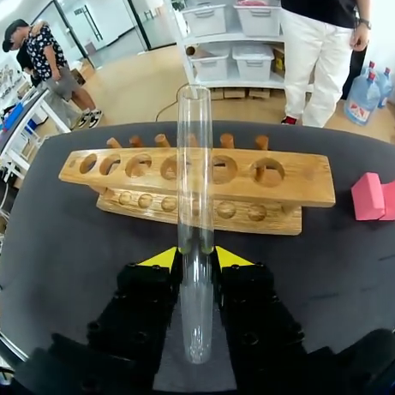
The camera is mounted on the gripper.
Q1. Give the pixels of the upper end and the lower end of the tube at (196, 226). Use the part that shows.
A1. (195, 86) and (199, 363)

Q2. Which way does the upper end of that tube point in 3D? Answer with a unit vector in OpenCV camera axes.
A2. (-0.01, -0.99, 0.13)

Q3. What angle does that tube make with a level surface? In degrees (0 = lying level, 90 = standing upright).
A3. 16°

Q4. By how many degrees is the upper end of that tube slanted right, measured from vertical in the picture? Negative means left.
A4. -1

